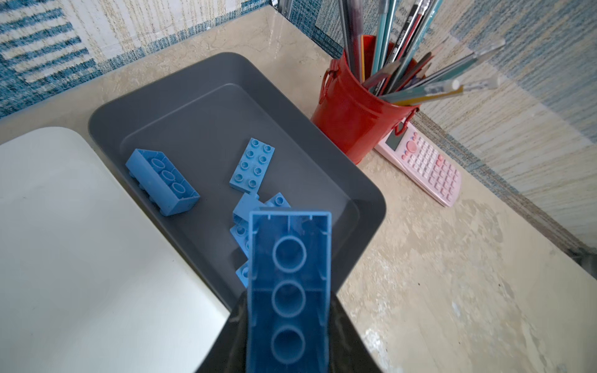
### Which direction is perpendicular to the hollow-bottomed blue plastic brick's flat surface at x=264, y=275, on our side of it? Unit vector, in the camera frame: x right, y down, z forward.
x=0.07, y=-0.09, z=-0.99

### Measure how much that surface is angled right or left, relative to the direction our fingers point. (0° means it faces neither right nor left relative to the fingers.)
0 degrees

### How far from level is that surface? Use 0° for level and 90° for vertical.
23 degrees

